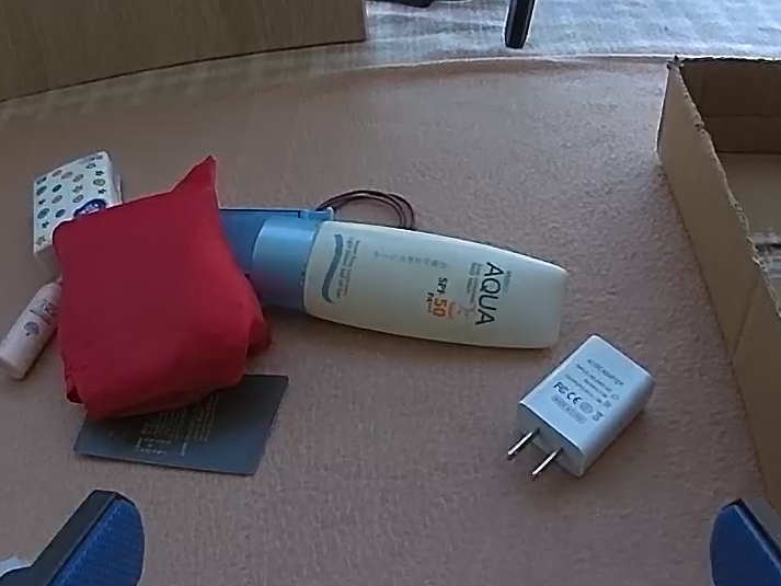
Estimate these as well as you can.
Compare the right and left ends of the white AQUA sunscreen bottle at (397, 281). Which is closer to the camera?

right

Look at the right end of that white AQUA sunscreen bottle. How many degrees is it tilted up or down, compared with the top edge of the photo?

down by 11°

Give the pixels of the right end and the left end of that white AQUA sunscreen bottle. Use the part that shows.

(562, 313) and (231, 250)

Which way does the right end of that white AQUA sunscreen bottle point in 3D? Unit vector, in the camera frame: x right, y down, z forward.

[0.97, 0.19, -0.18]

